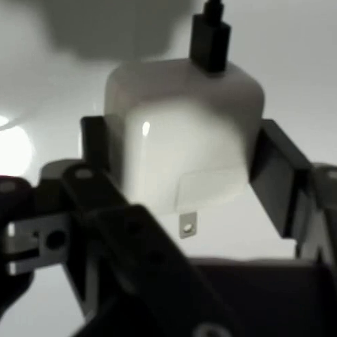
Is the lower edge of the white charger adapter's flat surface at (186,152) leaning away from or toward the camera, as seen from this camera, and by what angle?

25° away.

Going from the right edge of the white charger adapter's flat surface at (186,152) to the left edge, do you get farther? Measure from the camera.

Nope.

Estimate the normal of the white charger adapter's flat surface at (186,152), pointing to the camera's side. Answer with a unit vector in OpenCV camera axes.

(0.44, 0.40, -0.80)

